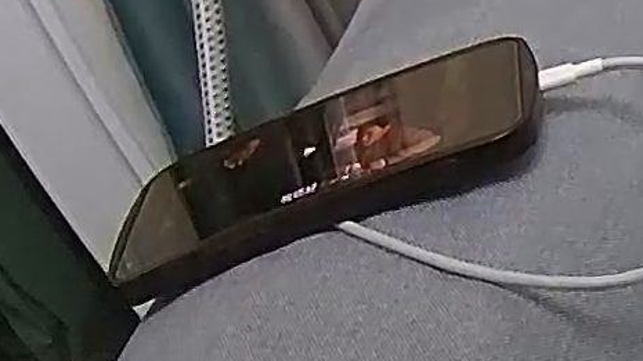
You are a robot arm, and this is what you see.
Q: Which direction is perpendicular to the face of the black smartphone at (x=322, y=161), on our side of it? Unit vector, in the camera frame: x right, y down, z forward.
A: (-0.41, -0.78, -0.47)
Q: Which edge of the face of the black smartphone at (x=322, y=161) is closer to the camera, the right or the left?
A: The right edge
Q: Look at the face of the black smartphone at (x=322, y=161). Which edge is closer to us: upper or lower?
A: The lower edge
